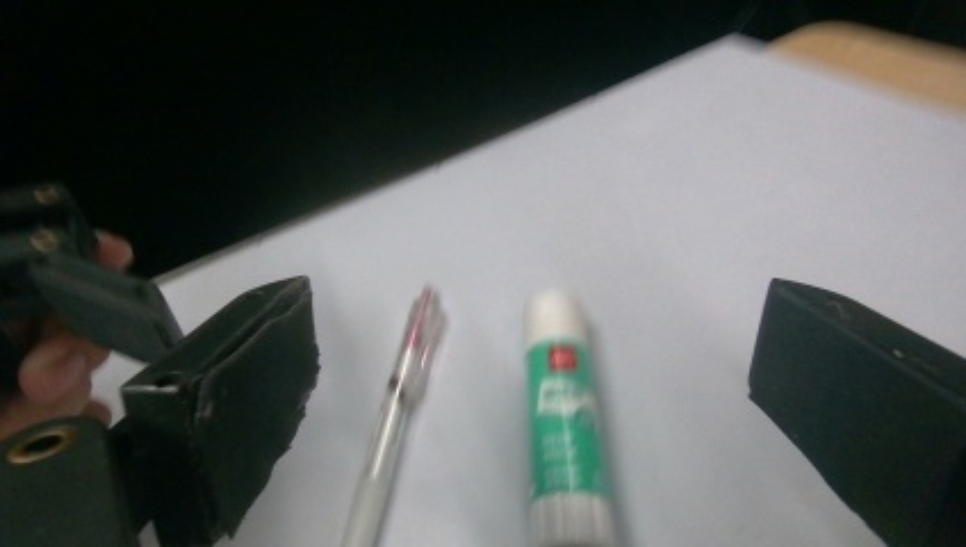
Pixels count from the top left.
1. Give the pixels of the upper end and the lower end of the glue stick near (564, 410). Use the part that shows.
(551, 290) and (578, 546)
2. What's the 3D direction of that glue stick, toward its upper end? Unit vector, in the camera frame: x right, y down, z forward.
[0.02, -0.73, 0.68]
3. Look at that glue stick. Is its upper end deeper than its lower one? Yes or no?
Yes.
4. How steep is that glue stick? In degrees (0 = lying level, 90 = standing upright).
1°.
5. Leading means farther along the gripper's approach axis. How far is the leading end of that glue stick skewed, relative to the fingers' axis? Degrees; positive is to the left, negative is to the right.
-1
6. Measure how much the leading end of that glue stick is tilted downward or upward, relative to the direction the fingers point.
29° upward.
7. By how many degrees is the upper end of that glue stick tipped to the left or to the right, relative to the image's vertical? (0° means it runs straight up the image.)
6° to the left.
